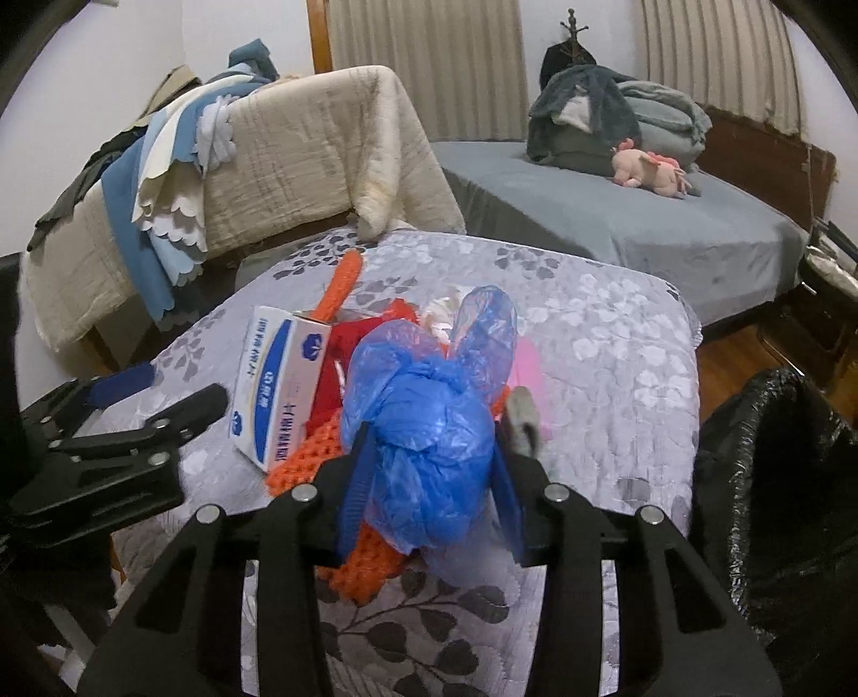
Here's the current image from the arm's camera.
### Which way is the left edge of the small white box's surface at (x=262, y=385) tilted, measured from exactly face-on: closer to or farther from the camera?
Farther

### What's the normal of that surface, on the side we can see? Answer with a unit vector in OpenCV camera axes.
x=-0.44, y=-0.15, z=-0.89

